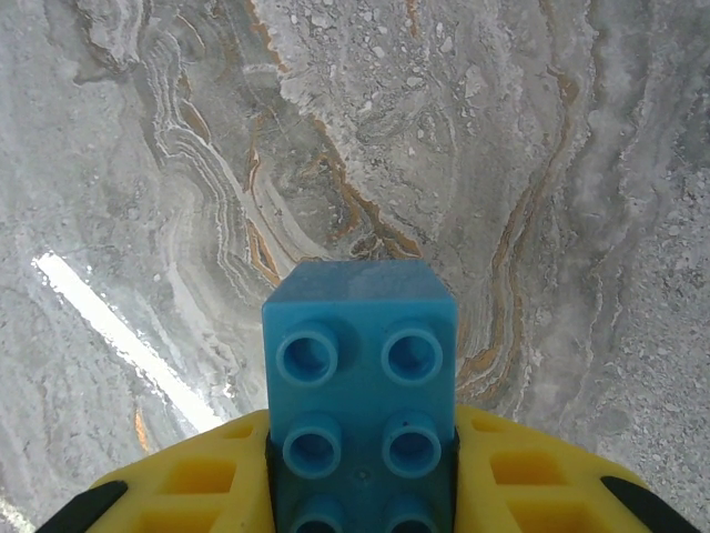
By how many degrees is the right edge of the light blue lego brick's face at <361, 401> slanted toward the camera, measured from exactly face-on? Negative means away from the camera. 0
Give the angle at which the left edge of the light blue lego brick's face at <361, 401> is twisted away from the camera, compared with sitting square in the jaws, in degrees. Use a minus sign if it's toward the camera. 0
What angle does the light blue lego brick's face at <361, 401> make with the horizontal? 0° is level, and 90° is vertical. 2°
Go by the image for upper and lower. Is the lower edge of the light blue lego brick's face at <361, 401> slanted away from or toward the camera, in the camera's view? away
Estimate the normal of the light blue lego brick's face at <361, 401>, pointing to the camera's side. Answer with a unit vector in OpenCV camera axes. (-0.01, 0.12, -0.99)
